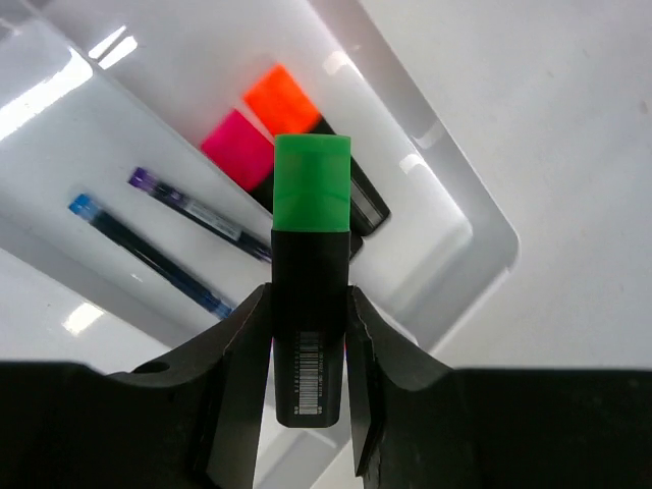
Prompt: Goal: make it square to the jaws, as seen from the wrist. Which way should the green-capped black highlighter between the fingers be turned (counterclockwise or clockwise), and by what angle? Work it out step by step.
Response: Ends: upper (312,135); lower (305,427)
Axis, lower to upper (right, down, forward): [0.03, -0.98, -0.18]
Fingers: [0.01, -0.77, 0.64]
Result: Turn it 2° CCW.

